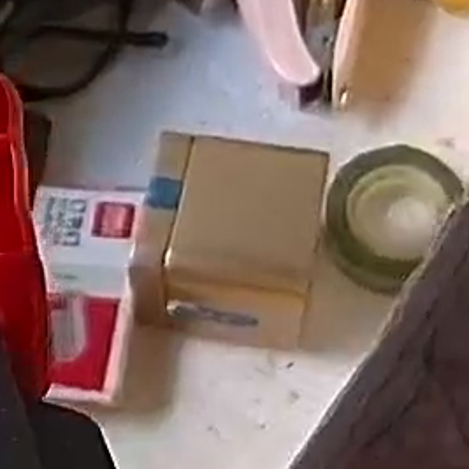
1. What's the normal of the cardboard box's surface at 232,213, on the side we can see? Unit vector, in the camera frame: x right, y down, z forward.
[0.03, -0.41, -0.91]
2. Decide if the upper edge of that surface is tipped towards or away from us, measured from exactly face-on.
away
